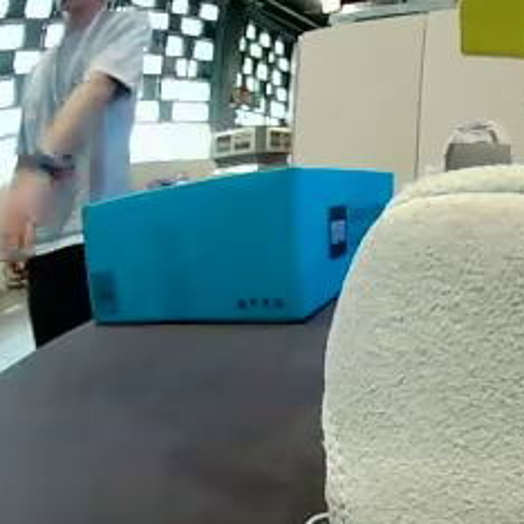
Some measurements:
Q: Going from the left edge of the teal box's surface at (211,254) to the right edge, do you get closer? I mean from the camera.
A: yes
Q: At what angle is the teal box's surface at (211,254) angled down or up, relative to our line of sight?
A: 14° down
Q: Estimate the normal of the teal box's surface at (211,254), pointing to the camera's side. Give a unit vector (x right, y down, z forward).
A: x=-0.47, y=0.21, z=-0.86
